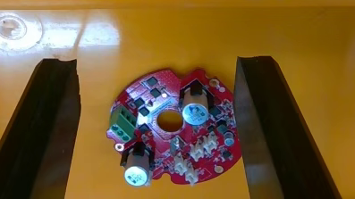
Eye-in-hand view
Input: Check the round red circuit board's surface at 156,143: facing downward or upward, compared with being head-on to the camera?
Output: down
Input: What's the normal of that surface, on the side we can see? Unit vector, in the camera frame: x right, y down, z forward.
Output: (-0.04, 0.66, -0.75)
